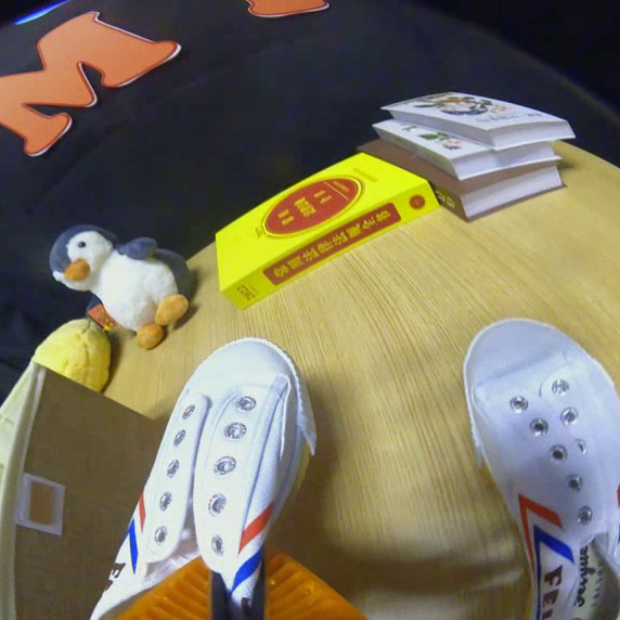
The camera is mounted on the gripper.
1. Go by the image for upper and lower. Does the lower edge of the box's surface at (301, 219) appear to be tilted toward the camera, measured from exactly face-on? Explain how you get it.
Normal (right, down, forward): [-0.49, -0.59, -0.65]
Result: Yes.
